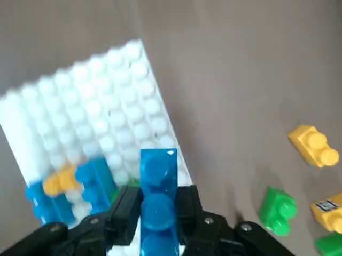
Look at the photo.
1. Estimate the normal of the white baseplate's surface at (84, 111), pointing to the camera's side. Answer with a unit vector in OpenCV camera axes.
x=-0.07, y=0.10, z=-0.99
